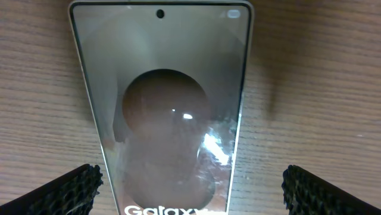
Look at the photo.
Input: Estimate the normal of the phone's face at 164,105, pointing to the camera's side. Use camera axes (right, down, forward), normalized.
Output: x=0.00, y=0.43, z=-0.91
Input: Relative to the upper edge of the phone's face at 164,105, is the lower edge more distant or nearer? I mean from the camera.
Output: more distant
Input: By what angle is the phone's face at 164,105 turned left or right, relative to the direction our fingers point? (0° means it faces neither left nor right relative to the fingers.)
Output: right by 1 deg
